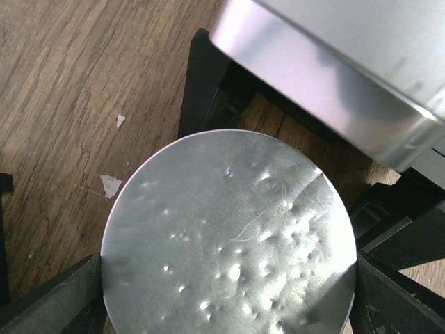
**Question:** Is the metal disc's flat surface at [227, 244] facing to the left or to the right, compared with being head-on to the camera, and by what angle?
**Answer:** 1 degree to the left

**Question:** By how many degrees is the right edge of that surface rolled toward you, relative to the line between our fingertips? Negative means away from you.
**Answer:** 1

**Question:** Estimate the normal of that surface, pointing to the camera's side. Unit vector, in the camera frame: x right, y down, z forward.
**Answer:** (-0.03, -0.24, -0.97)

